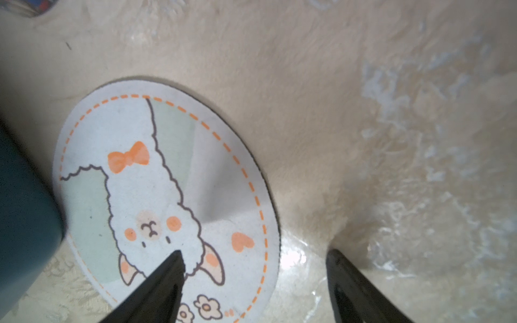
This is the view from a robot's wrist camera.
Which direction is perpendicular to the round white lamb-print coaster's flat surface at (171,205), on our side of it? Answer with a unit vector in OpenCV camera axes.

(-0.24, 0.21, -0.95)

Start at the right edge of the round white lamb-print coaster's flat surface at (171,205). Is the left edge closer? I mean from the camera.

no

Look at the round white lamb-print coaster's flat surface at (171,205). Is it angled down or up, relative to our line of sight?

down

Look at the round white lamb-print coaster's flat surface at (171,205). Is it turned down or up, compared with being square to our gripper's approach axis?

up

